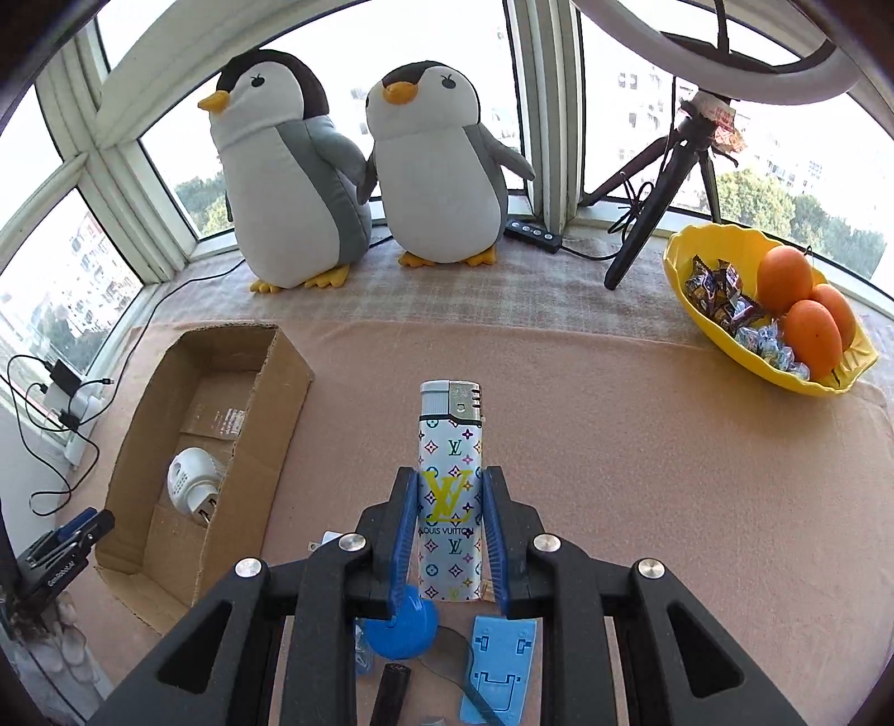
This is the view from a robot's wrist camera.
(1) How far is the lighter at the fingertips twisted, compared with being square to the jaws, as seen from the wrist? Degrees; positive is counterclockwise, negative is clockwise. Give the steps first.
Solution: Ends: upper (449, 380); lower (451, 601)
Axis, lower to upper (right, down, forward): x=-0.01, y=-0.96, z=0.28
Fingers: x=0.00, y=-0.18, z=0.98
Result: 1
